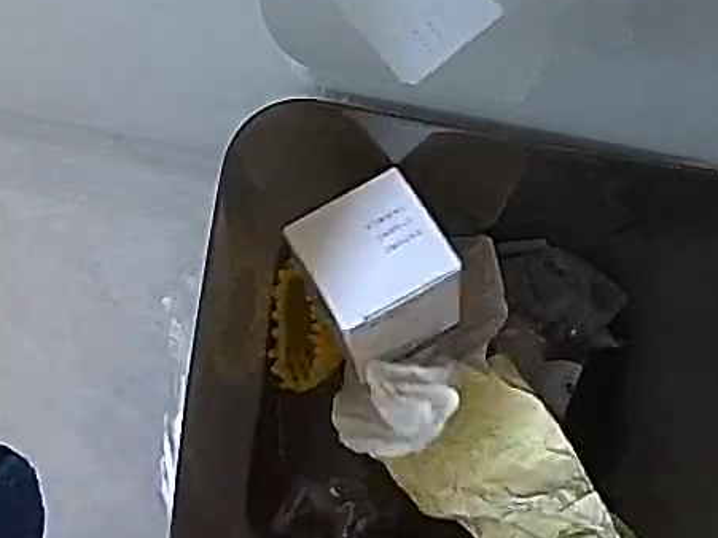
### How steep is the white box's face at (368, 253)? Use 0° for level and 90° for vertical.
31°

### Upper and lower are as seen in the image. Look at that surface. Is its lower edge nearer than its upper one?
Yes

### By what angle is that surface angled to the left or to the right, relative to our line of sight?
19° left

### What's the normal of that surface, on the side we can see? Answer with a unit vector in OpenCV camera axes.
x=-0.32, y=-0.24, z=-0.92

